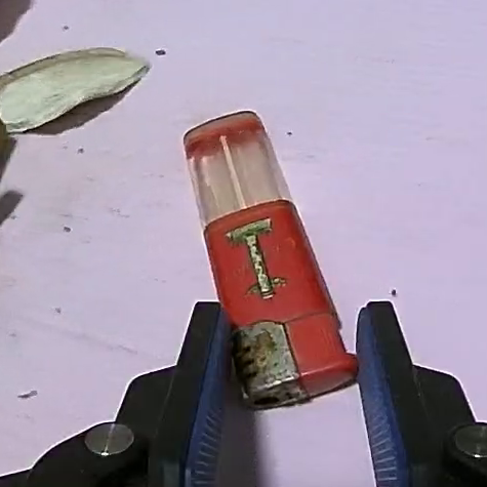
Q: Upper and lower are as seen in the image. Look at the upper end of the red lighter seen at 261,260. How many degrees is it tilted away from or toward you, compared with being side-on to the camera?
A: Away by 41 degrees
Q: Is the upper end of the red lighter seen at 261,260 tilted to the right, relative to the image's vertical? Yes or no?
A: No
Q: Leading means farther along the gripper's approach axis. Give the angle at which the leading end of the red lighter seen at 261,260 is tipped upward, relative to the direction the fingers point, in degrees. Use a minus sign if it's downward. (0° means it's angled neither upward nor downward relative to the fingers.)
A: 26
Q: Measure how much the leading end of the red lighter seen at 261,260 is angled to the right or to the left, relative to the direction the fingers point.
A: Left by 17 degrees
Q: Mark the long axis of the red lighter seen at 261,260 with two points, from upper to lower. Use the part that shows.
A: 216,118 and 308,399
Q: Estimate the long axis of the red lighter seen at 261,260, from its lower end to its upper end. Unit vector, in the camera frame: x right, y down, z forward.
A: x=-0.22, y=-0.73, z=0.65
